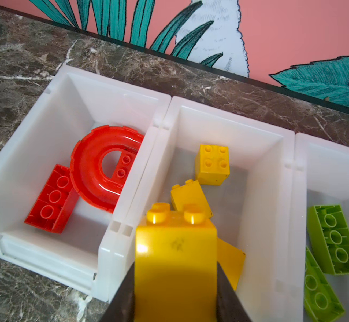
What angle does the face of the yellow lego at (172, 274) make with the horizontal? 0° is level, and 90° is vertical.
19°
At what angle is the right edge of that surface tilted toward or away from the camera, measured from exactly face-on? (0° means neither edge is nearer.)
0°
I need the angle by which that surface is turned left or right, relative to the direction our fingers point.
left by 1°
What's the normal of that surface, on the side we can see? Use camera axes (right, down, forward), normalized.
x=0.00, y=-0.09, z=-1.00
